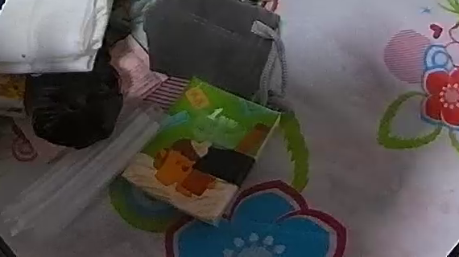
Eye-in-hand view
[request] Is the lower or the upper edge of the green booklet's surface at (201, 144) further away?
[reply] Upper
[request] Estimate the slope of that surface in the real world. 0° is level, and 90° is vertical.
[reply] 3 degrees
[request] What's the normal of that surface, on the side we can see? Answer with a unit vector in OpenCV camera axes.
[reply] (-0.03, -0.35, -0.94)
